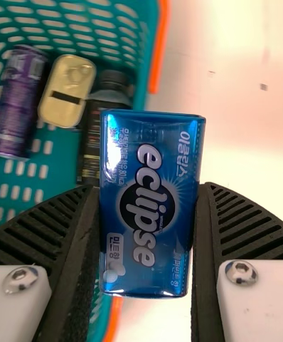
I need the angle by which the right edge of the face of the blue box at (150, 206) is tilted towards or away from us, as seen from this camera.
Towards by 4°
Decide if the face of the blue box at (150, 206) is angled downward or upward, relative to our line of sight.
Down
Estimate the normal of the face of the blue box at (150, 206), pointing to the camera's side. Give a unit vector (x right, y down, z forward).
x=-0.11, y=0.20, z=-0.97
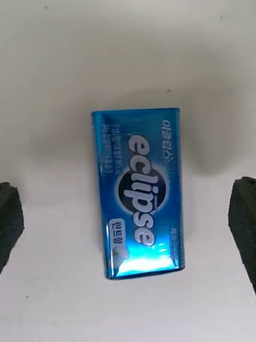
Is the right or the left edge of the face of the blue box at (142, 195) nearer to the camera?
Left
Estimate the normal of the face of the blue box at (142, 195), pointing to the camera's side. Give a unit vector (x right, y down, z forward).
x=0.10, y=0.15, z=-0.98
